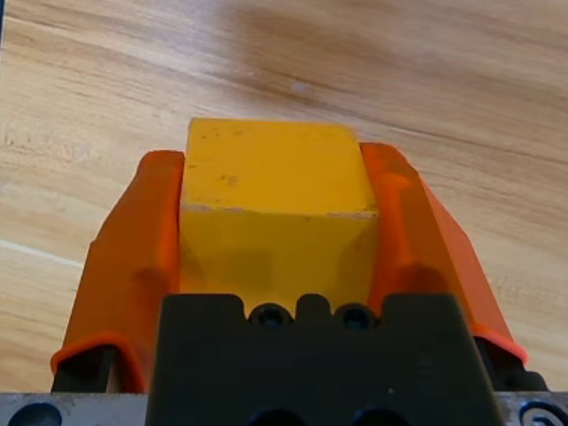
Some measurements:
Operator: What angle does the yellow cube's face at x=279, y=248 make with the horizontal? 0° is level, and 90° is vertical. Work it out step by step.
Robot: Normal (right, down, forward): (0.06, 0.53, -0.85)
Up: (-0.03, 0.52, -0.85)
Result: 6°
